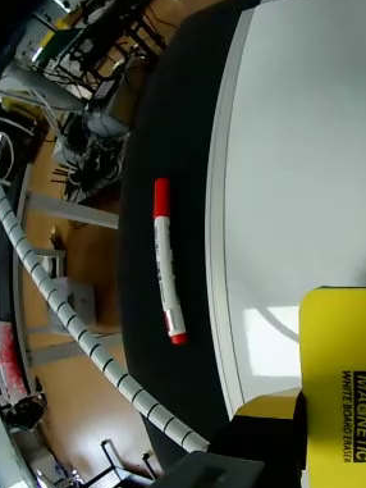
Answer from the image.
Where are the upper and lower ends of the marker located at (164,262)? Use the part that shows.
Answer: (161,178) and (179,344)
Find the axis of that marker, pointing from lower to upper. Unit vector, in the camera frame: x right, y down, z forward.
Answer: (-0.12, -0.96, 0.26)
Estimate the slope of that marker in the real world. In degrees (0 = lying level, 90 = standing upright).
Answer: 0°
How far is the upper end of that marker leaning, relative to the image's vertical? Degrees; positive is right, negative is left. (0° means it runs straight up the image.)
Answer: -6
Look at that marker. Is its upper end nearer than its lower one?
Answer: nope
